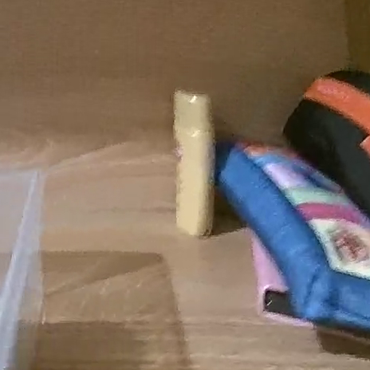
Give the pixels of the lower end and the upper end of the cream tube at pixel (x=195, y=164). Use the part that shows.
(x=193, y=238) and (x=192, y=91)
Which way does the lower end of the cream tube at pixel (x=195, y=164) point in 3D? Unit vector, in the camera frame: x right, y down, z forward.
x=-0.05, y=0.94, z=0.35
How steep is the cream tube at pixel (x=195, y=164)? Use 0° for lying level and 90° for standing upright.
87°.
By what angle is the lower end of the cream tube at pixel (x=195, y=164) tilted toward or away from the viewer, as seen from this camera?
Away from the viewer by 18°.
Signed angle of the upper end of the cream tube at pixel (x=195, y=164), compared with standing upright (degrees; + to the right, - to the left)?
0
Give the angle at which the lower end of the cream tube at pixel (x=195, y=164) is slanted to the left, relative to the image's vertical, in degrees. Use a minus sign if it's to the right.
-1
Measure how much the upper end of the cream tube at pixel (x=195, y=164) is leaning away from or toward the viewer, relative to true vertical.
Toward the viewer by 3°.
